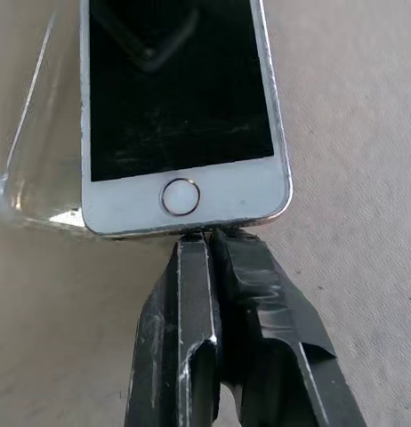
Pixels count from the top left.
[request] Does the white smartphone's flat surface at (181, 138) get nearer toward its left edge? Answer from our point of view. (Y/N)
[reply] N
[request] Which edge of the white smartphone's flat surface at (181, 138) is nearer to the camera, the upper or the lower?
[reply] lower
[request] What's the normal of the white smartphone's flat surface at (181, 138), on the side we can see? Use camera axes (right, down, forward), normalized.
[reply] [-0.10, -0.20, -0.97]
